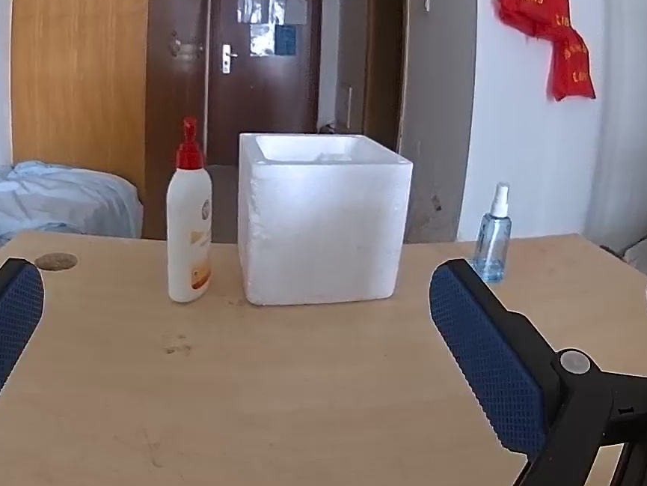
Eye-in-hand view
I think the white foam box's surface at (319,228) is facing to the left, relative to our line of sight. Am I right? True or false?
false
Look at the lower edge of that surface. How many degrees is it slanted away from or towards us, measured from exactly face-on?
away by 22°
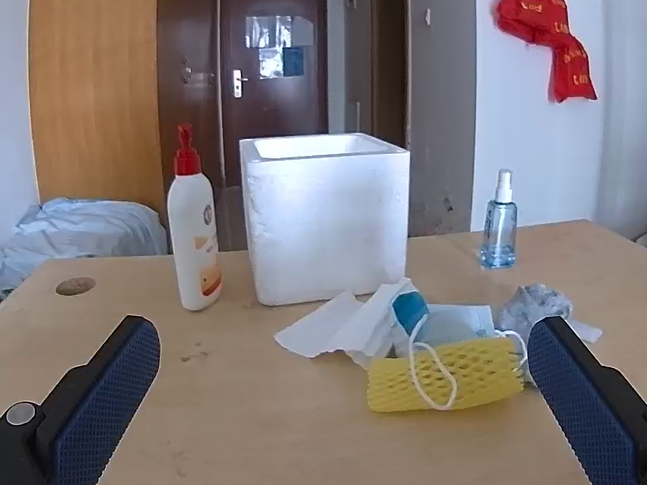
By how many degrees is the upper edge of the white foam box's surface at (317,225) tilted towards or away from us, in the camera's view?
towards by 19°
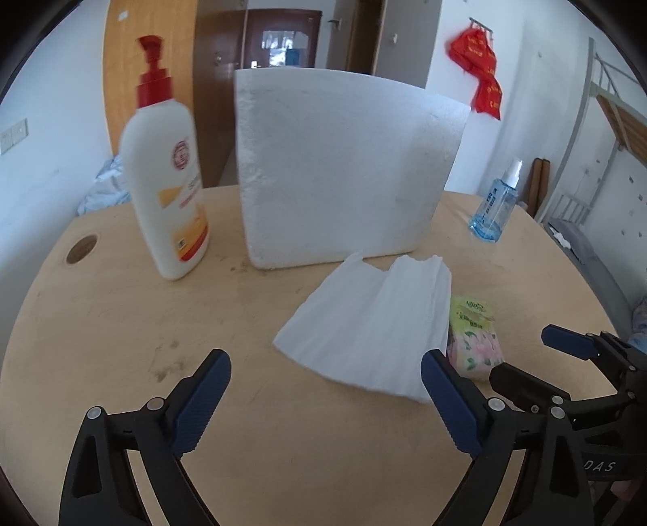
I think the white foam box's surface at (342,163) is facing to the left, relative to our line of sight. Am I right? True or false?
false
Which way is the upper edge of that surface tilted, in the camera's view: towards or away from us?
towards
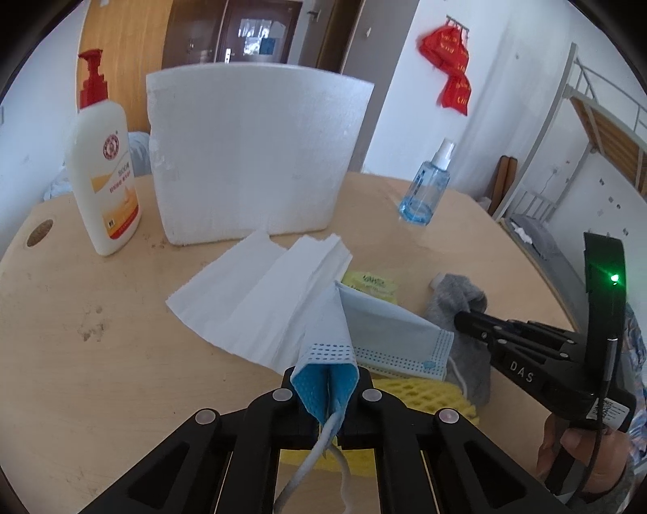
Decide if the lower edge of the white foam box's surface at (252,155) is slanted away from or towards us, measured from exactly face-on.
away
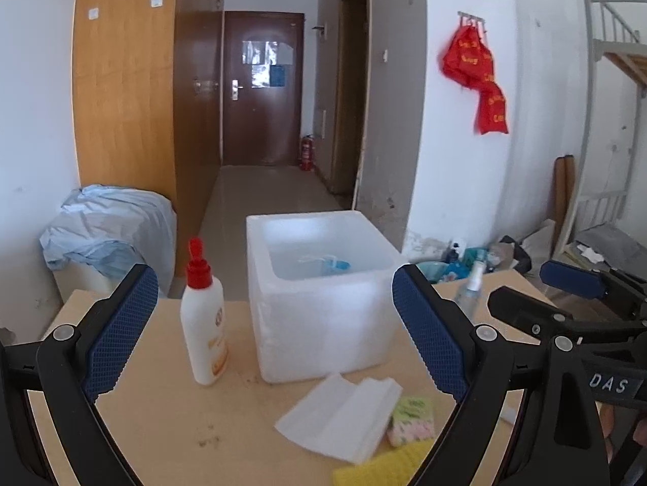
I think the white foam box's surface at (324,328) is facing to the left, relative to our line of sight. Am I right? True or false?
false
